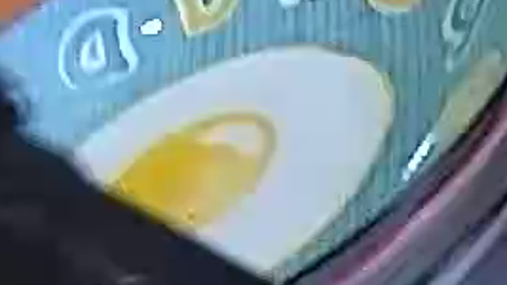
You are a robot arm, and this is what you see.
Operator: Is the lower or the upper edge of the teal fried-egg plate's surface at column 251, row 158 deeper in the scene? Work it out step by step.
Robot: Normal (right, down, forward): x=-0.34, y=-0.80, z=-0.49
Result: Upper.
